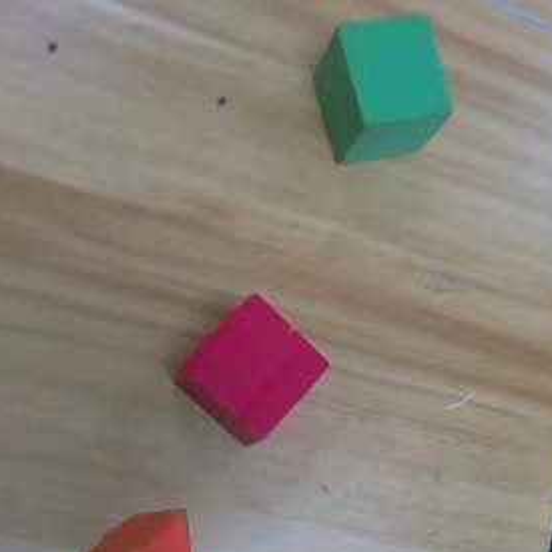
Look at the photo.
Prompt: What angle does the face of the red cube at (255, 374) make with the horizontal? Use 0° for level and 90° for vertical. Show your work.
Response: Normal (right, down, forward): [0.10, -0.23, -0.97]
Up: [0.19, -0.25, -0.95]
Result: 6°

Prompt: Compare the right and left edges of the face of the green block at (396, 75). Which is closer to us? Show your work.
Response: Normal (right, down, forward): [0.17, -0.26, -0.95]
Result: left

